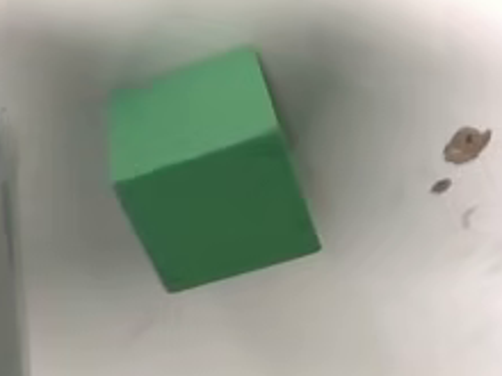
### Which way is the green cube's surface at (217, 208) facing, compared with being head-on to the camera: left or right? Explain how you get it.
Normal (right, down, forward): [0.14, 0.61, -0.78]
Result: Right.

